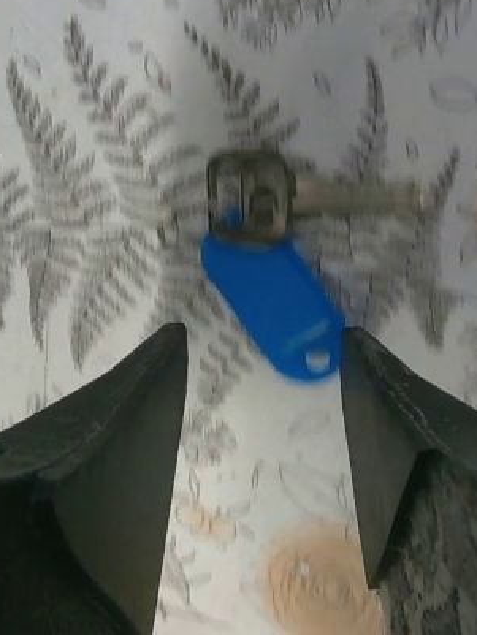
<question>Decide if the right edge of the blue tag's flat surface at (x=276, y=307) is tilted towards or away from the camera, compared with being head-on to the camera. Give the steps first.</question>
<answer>Normal (right, down, forward): x=-0.25, y=0.36, z=-0.90
Result: towards</answer>
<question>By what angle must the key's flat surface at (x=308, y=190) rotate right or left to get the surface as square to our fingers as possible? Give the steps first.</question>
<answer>Normal (right, down, forward): x=-0.13, y=0.24, z=-0.96
Fingers: x=0.03, y=-0.82, z=0.57
Result: turn it 6° right</answer>
